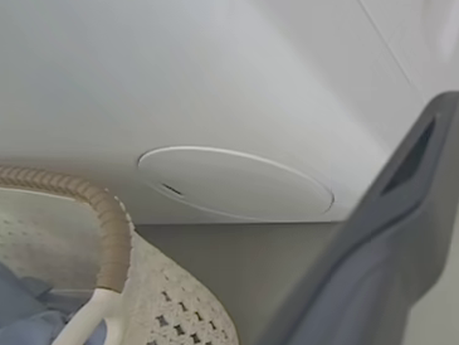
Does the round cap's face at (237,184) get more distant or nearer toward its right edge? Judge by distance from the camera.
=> Nearer.
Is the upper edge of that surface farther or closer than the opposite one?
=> Closer.
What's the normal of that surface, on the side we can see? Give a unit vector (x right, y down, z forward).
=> [-0.29, 0.89, -0.35]
